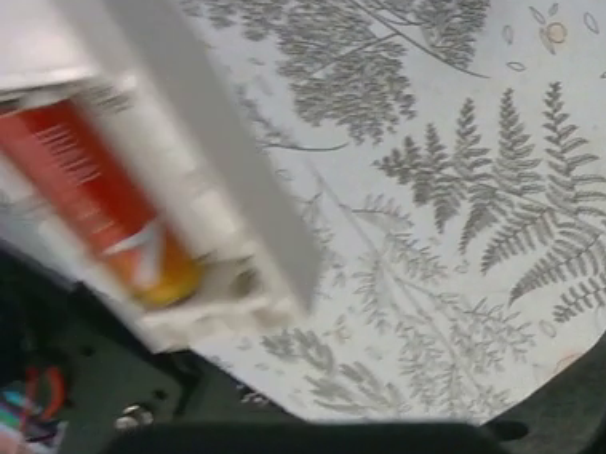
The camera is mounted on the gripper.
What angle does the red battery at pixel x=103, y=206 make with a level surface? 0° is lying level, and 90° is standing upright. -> 21 deg
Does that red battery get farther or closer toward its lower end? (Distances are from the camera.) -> farther
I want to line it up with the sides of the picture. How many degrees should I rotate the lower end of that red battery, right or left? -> turn it 40 deg left
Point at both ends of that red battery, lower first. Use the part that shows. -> x=181, y=300 and x=14, y=99
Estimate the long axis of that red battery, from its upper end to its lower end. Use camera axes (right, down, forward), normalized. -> x=0.39, y=0.74, z=0.55
